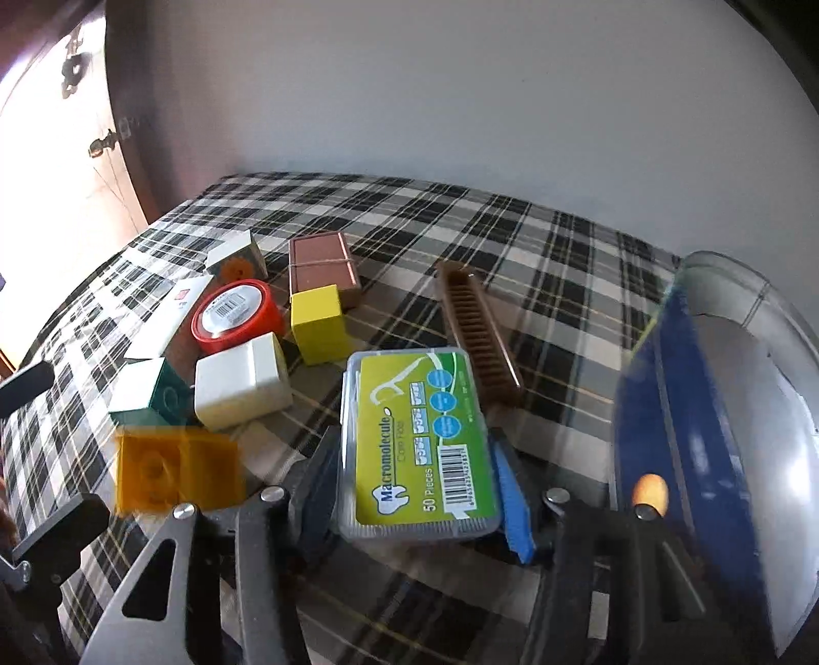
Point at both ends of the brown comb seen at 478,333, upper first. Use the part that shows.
445,258 and 508,410

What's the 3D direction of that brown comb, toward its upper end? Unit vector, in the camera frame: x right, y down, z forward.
[-0.16, -0.71, 0.69]

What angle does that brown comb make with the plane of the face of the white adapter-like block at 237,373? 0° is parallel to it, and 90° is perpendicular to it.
2°

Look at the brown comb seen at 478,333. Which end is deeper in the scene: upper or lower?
the upper end

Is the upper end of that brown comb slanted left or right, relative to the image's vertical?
left

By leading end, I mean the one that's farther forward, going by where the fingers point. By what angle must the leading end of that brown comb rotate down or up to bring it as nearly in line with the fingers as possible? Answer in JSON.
{"turn": "down", "degrees": 35}

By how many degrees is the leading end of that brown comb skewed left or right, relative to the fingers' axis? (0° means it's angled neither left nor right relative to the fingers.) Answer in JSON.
{"direction": "left", "degrees": 11}

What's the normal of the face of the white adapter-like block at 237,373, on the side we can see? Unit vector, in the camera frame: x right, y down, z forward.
[-0.05, -0.67, -0.74]

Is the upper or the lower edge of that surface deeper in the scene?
the upper edge

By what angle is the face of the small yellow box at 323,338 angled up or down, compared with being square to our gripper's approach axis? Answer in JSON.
{"direction": "down", "degrees": 29}

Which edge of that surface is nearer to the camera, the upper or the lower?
the upper edge

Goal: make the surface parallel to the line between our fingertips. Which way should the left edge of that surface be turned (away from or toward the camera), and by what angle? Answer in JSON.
{"turn": "away", "degrees": 15}

